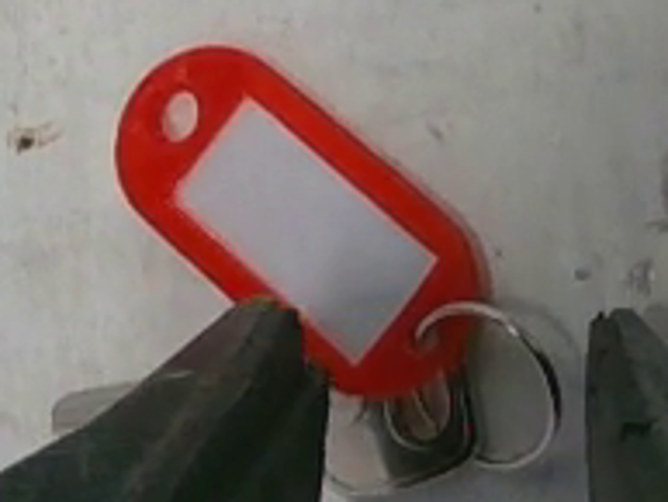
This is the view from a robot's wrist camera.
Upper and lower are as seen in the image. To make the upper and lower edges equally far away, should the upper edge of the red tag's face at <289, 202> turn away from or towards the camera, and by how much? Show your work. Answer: Normal (right, down, forward): x=-0.45, y=-0.02, z=-0.90
Result: Turn it towards the camera by 4 deg
